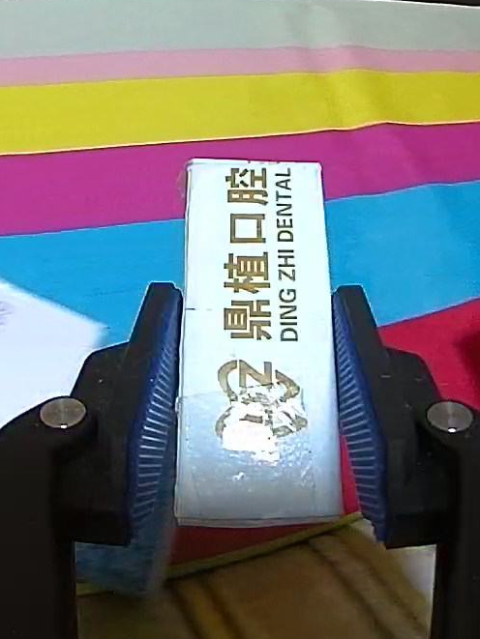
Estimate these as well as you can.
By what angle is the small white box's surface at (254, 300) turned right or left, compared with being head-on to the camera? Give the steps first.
Normal (right, down, forward): x=0.08, y=-0.35, z=-0.93
Result: 7° right
